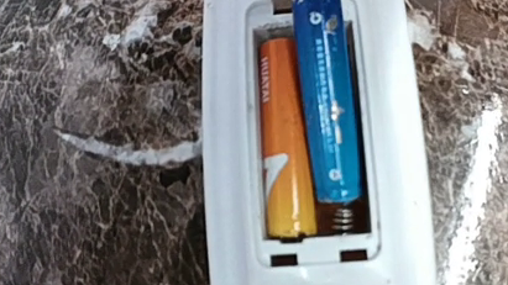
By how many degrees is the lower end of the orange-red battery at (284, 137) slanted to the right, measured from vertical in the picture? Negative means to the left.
5
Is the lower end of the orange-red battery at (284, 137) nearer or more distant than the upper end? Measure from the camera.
Nearer.
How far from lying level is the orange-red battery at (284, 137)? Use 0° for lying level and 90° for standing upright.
1°.
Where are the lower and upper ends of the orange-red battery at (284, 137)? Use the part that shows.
(293, 238) and (277, 37)
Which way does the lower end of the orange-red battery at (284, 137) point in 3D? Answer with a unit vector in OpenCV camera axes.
x=0.07, y=0.97, z=-0.22
